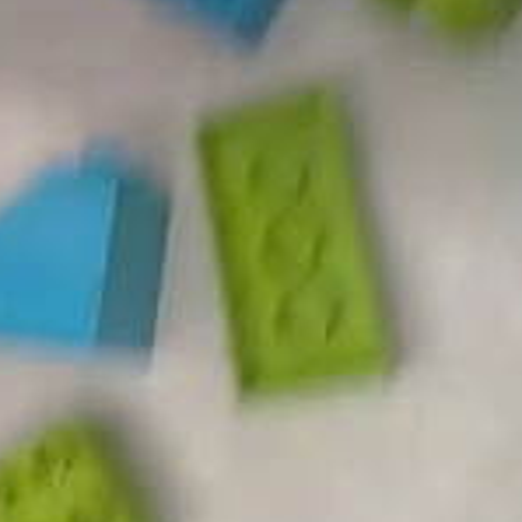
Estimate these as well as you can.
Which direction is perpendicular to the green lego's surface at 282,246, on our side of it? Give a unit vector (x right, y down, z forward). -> [-0.29, -0.18, -0.94]
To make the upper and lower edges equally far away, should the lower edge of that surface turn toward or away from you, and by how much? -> Turn it 11 deg away from me
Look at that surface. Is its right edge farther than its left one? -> No
